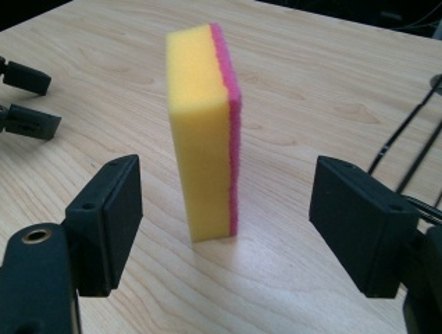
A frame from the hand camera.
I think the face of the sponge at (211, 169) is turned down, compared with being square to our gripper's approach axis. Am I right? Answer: Yes
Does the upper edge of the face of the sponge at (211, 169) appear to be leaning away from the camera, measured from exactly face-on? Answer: No
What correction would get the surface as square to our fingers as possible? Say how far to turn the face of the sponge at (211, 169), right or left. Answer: Turn it left by 6°
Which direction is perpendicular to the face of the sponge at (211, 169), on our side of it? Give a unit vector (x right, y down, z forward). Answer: (0.13, 0.75, -0.65)
